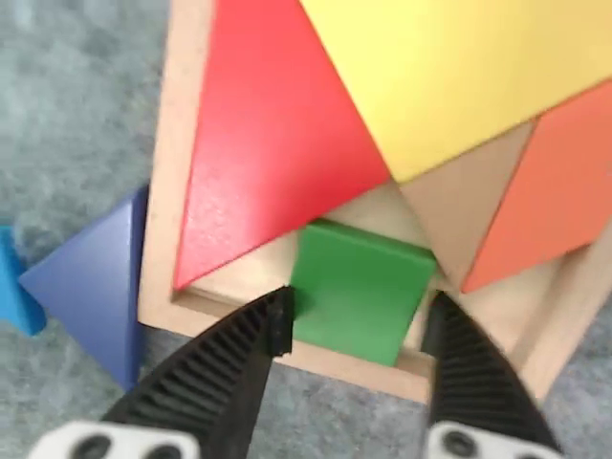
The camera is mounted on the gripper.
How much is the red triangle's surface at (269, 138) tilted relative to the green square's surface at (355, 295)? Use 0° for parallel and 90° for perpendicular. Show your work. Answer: Normal (right, down, forward): x=-0.06, y=0.35, z=-0.93
Other normal: x=-0.11, y=0.35, z=-0.93
Result: 3°
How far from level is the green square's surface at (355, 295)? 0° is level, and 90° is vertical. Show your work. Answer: Normal (right, down, forward): x=-0.11, y=0.35, z=-0.93
Up: x=-0.11, y=0.38, z=-0.92
Result: 2°
